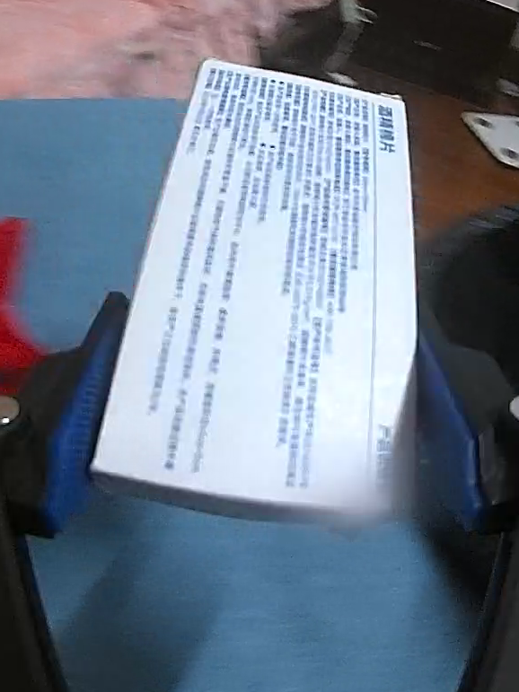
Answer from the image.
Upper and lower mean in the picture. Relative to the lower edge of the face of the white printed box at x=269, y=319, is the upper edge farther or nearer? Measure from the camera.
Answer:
Farther.
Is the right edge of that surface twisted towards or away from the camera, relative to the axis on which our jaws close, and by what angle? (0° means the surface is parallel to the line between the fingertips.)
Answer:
Away by 9 deg.
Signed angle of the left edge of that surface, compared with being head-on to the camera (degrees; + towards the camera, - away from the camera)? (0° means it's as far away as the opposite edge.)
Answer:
11
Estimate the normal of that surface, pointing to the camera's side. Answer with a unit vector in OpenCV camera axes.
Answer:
x=0.16, y=-0.33, z=-0.93
